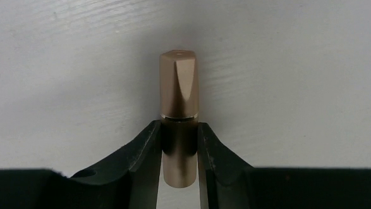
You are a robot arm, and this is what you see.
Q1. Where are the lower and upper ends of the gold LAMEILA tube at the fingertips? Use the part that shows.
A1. (180, 187) and (179, 50)

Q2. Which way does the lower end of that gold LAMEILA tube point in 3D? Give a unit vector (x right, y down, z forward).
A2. x=0.00, y=0.92, z=0.40

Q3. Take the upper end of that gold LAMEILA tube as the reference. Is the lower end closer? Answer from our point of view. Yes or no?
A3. No

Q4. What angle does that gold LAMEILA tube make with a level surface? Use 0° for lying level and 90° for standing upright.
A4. 3°

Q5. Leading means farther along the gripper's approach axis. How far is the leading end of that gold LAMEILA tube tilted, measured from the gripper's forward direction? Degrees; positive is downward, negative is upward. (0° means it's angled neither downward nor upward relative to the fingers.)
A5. -62

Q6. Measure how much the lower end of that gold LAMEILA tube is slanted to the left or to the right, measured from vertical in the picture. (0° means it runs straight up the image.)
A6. 0°

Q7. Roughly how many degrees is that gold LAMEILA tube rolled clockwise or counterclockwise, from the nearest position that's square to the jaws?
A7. 0°

